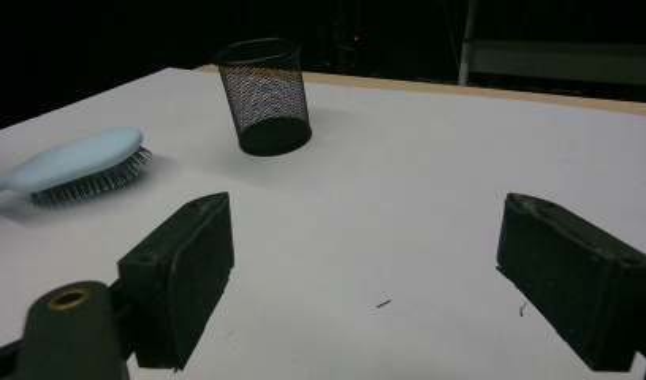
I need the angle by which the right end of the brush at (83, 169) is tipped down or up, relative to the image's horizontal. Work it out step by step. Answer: Ends: right (147, 146); left (5, 196)
Result: 19 degrees up
